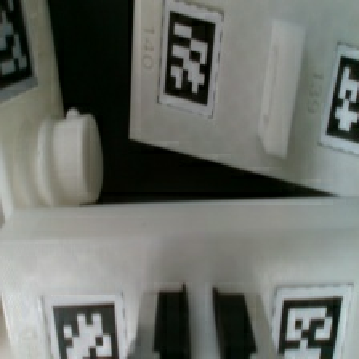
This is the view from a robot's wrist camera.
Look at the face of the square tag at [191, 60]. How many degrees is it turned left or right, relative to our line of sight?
left by 1°

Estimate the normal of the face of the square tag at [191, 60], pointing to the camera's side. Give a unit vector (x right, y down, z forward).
x=-0.06, y=0.31, z=-0.95

